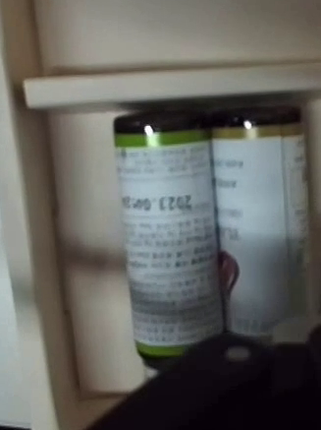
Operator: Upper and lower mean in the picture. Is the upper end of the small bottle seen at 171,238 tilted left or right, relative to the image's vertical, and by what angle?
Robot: 7 degrees left
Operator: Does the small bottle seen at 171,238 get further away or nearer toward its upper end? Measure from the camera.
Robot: Nearer
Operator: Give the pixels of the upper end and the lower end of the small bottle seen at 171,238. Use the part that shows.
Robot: 156,111 and 185,365
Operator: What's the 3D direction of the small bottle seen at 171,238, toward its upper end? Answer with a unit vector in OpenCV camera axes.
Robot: x=-0.11, y=-0.98, z=-0.19
